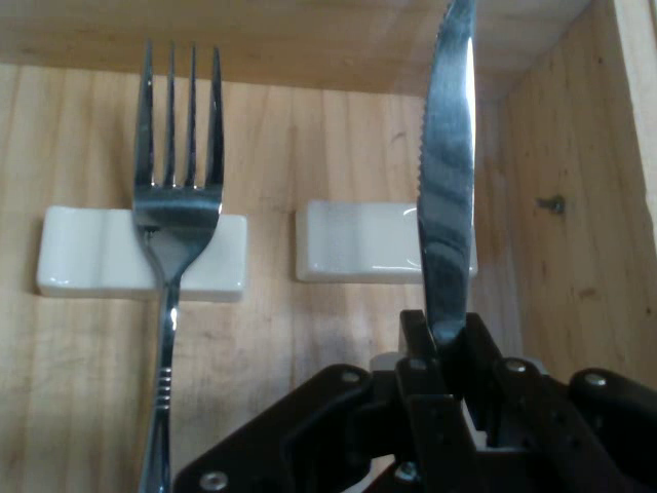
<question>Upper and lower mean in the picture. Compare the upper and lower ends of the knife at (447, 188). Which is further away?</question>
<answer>The lower end.</answer>
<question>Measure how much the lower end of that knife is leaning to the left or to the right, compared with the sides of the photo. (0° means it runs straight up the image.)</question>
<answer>1 deg to the left.</answer>
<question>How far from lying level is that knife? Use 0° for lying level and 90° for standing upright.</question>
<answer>30 deg.</answer>
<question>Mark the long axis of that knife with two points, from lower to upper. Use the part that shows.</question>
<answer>(444, 364) and (452, 0)</answer>
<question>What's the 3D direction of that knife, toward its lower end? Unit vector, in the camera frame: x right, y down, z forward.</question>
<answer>[0.02, 0.97, 0.23]</answer>
